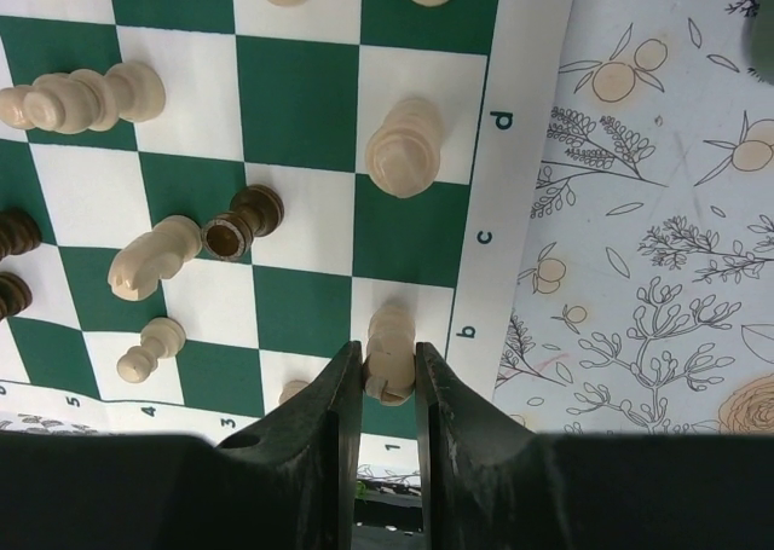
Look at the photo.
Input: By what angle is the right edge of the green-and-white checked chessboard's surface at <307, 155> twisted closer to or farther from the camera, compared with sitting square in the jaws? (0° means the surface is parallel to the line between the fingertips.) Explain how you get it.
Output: Normal (right, down, forward): (-0.11, 0.43, -0.90)
Line between the fingertips: (1.00, -0.01, -0.01)
Result: 6 degrees closer to the camera
